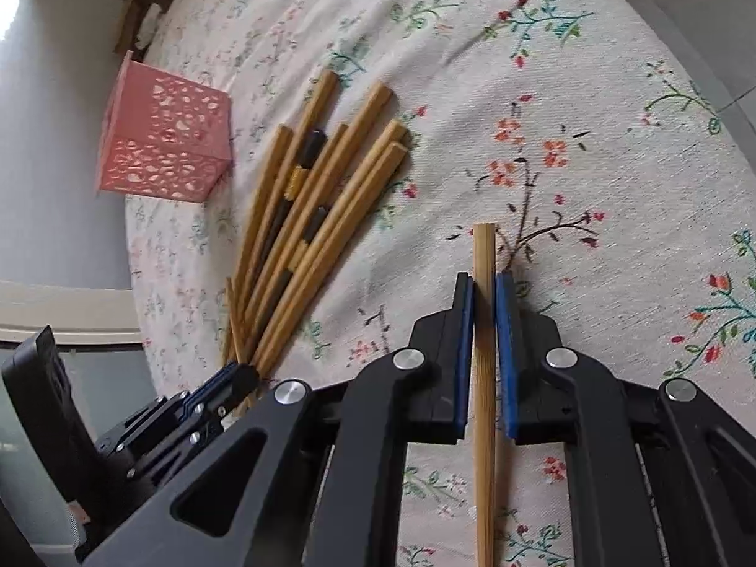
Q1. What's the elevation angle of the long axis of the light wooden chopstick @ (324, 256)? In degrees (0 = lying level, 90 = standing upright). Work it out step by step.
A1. Ends: upper (401, 143); lower (256, 372)
Axis, lower to upper (right, down, forward): [0.51, -0.66, -0.54]
Up: [-0.67, 0.07, -0.74]
Result: 1°

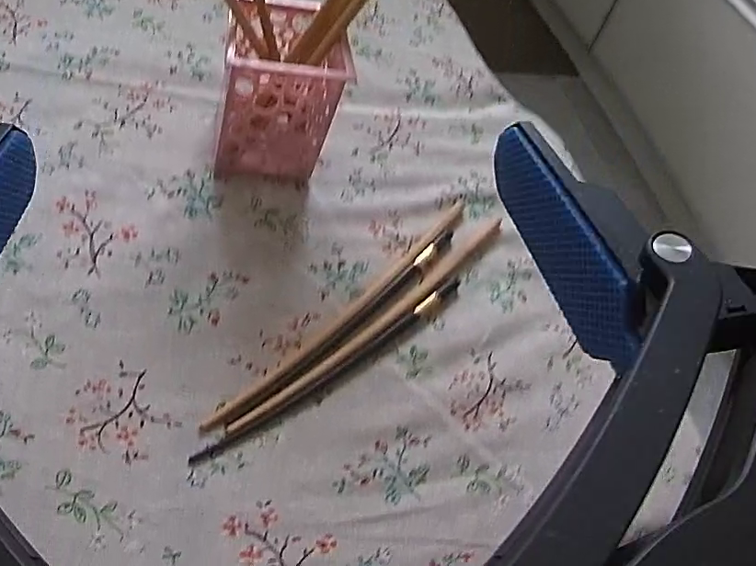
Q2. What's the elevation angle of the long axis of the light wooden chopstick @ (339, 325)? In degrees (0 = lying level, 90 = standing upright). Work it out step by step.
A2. Ends: left (201, 433); right (464, 202)
Axis, right to left (right, down, forward): [-0.59, 0.59, -0.55]
Up: [0.32, -0.47, -0.82]
Result: 1°

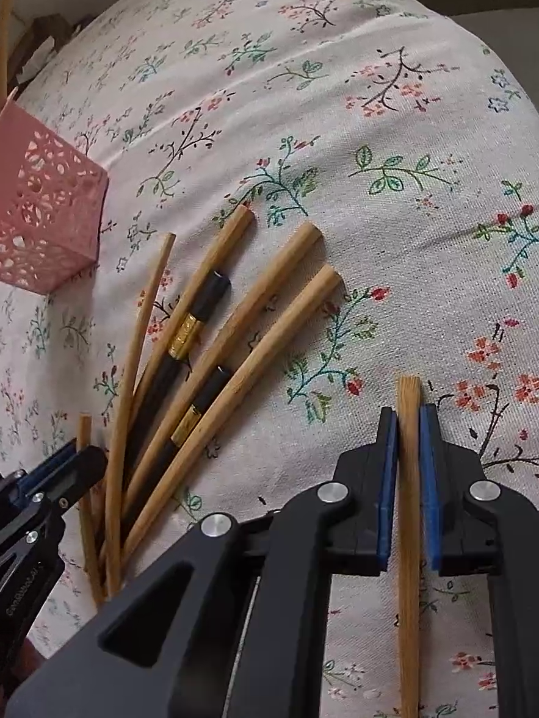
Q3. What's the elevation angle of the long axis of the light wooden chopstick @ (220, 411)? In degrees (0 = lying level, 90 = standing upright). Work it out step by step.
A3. Ends: upper (334, 270); lower (122, 558)
Axis, lower to upper (right, down, forward): [0.62, -0.75, -0.25]
Up: [-0.47, -0.09, -0.88]
Result: 0°

